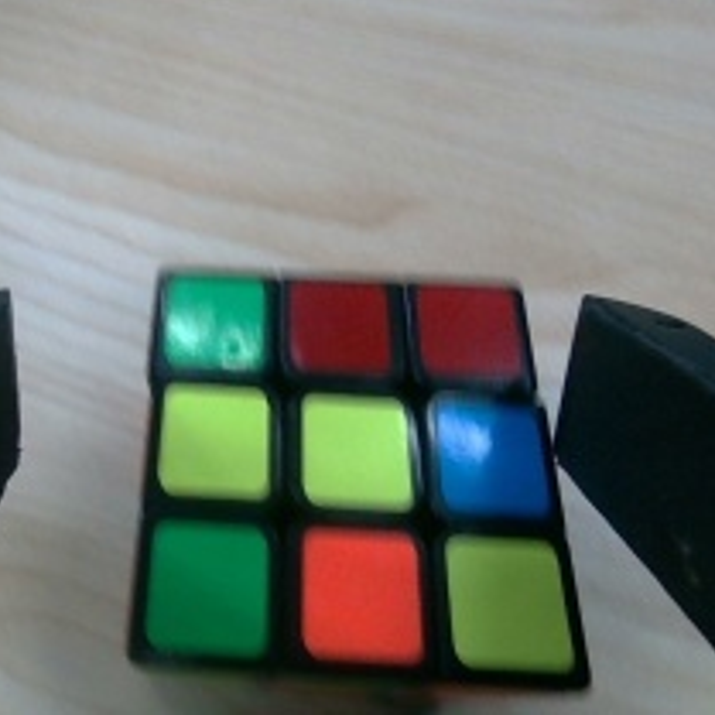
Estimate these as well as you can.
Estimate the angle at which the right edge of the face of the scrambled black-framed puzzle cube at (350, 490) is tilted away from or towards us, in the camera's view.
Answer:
Away by 9 degrees
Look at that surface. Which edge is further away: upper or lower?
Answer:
Upper
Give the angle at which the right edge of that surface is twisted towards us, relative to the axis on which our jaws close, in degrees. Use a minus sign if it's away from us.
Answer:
1
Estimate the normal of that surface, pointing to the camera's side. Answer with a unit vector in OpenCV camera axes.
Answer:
[0.16, -0.44, -0.88]
